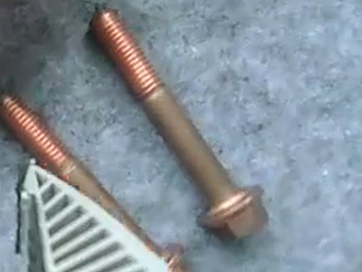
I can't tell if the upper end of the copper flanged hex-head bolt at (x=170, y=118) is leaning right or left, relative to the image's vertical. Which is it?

left

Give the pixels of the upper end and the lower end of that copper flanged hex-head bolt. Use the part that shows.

(x=95, y=12) and (x=252, y=233)

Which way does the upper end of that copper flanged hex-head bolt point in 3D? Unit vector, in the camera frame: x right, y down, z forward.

x=-0.55, y=-0.83, z=-0.01

